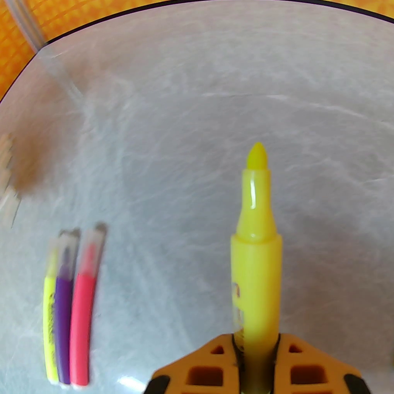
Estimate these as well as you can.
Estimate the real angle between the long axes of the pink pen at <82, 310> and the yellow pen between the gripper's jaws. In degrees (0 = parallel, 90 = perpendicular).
24 deg.
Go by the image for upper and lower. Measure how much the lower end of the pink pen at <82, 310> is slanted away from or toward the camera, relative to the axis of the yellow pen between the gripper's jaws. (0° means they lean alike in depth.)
14 deg toward.
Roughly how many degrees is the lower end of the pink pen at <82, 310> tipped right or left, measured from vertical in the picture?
6 deg left.
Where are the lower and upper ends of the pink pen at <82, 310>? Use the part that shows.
<78, 388> and <96, 230>
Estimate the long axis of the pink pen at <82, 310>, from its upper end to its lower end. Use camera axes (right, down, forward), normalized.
(-0.18, 0.90, -0.40)
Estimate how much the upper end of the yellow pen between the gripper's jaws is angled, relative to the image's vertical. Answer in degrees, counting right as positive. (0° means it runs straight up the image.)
-1
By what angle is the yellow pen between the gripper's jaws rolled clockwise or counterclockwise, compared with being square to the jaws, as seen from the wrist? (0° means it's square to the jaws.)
0 deg.
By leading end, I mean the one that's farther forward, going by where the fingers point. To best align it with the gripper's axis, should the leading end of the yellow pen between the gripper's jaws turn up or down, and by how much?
Turn it 63 deg down.
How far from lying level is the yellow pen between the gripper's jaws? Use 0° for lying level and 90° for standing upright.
20 deg.
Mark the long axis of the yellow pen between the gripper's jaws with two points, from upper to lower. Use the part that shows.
<254, 142> and <257, 393>
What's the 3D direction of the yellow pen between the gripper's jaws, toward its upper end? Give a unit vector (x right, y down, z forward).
(-0.01, -1.00, 0.05)
